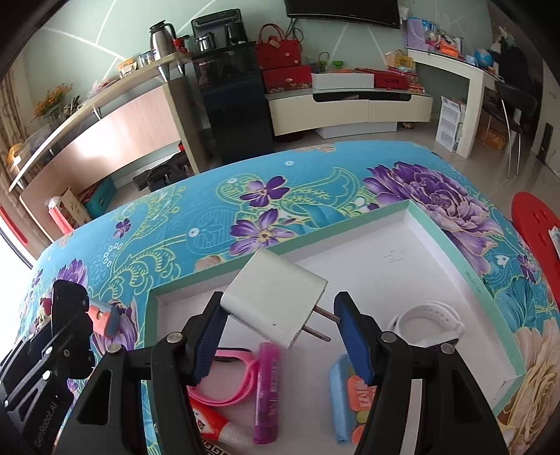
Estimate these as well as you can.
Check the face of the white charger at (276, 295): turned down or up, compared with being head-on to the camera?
Up
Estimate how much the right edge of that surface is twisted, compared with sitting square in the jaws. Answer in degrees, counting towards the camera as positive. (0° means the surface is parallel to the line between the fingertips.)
2
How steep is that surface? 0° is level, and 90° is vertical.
8 deg
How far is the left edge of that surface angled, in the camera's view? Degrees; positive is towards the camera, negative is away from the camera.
-2
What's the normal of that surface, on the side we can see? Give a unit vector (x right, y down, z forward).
(-0.03, -0.61, -0.79)
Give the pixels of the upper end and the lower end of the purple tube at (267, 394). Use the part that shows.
(270, 342) and (265, 444)
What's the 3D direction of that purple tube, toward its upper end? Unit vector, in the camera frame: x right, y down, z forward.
(0.03, -0.73, 0.68)
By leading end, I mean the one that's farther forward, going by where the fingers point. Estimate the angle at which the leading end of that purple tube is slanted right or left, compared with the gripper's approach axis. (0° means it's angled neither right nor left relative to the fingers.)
2 deg right
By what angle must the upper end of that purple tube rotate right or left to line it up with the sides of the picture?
Turn it 3 deg left
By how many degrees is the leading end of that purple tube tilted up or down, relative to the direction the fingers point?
36 deg up
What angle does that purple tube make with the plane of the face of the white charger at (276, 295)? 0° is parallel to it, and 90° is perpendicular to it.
5 deg
